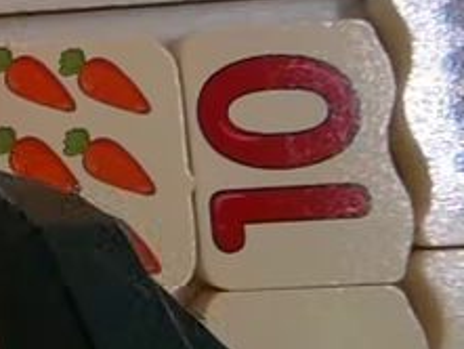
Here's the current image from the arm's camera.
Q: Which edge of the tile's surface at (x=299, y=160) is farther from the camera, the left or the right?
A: The right edge
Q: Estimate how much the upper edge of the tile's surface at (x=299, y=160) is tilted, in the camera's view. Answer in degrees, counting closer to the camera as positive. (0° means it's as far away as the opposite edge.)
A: -5
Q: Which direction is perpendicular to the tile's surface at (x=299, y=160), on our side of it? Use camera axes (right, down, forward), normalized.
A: (0.37, -0.06, -0.93)
